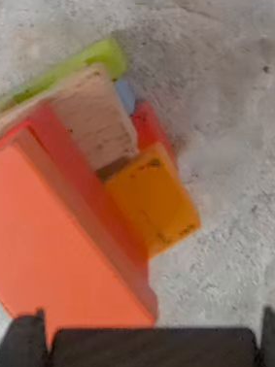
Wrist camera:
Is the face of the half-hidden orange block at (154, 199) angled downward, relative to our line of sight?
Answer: Yes
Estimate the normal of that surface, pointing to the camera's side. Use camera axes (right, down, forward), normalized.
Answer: [0.01, 0.30, -0.95]
